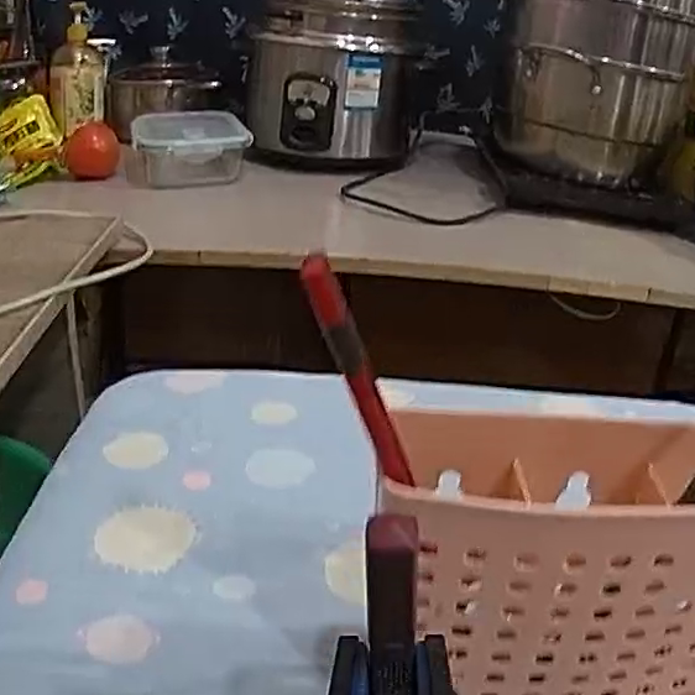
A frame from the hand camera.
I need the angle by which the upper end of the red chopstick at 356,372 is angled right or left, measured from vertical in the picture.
left by 23 degrees
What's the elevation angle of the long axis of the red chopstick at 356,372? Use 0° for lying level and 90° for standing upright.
66 degrees
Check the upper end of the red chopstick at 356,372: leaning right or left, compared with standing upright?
left
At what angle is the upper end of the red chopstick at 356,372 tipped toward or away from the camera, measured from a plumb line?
0 degrees
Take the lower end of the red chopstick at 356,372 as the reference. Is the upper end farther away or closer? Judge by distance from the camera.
closer
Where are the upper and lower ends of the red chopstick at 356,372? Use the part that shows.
306,256 and 406,489
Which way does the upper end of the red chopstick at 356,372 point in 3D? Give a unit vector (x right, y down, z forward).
x=-0.36, y=-0.83, z=-0.42
